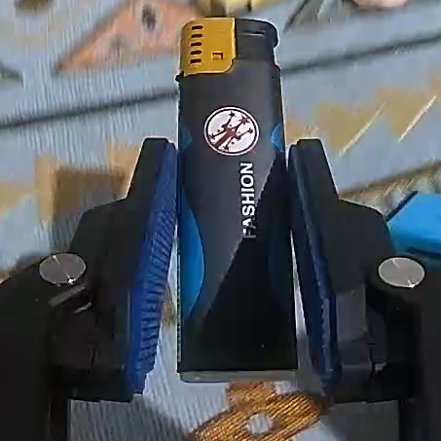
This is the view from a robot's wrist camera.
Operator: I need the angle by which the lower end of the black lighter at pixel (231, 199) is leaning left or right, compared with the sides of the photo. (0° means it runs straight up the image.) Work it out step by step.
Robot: Ends: lower (236, 379); upper (227, 17)
Result: 2° right.
